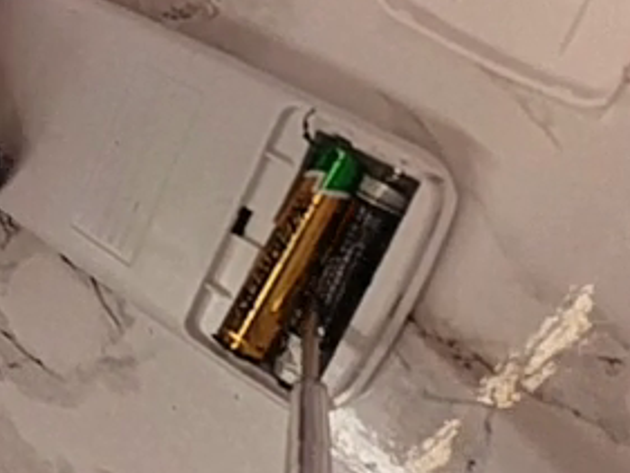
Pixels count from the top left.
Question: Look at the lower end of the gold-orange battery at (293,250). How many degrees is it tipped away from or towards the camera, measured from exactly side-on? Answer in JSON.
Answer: {"direction": "away", "degrees": 7}

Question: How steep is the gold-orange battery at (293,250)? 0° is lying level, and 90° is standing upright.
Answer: 4°

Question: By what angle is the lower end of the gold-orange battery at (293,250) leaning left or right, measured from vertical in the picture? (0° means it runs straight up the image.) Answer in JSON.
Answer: {"direction": "left", "degrees": 27}

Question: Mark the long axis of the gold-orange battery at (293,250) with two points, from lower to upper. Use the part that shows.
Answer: (239,355) and (346,144)

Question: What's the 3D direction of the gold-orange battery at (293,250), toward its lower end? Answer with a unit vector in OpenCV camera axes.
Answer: x=-0.45, y=0.89, z=0.09

